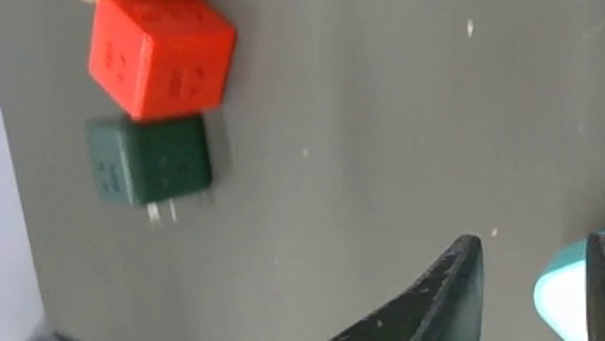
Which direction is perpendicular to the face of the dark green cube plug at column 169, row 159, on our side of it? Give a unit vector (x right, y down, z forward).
x=0.62, y=0.07, z=-0.78

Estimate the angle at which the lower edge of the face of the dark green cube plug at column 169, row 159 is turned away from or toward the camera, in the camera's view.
4 degrees away from the camera

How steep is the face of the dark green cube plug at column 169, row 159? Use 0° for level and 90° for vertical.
89 degrees

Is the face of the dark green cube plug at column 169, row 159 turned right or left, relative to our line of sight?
Right

